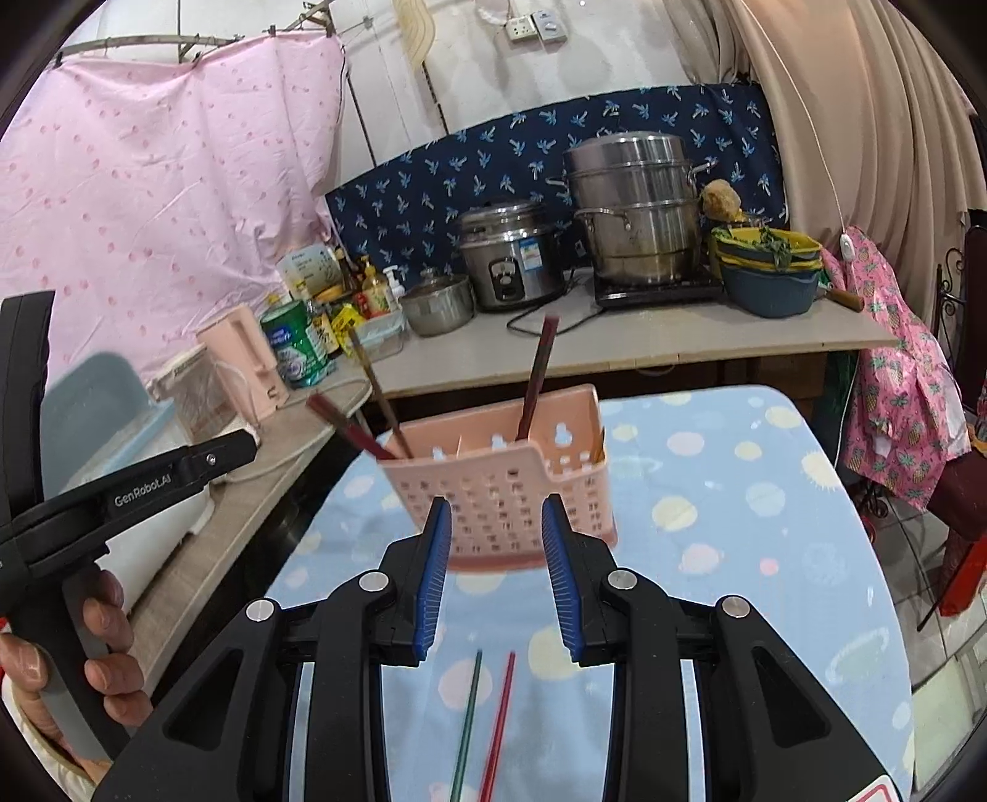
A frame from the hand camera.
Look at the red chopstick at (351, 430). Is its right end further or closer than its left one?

further

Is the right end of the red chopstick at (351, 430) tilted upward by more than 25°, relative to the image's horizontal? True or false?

false

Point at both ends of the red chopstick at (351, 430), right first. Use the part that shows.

(393, 463) and (310, 396)

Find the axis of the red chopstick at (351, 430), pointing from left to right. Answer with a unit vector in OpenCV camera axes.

[0.55, 0.61, 0.57]

